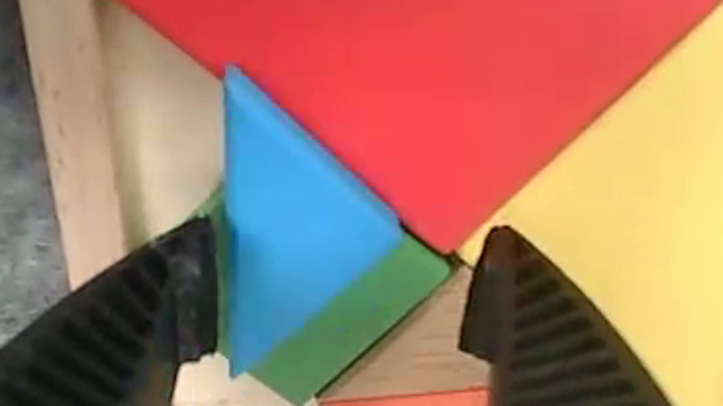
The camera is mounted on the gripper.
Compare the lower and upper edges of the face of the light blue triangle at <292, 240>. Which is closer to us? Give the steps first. Normal (right, down, forward): (0.08, 0.44, -0.90)
Result: the upper edge
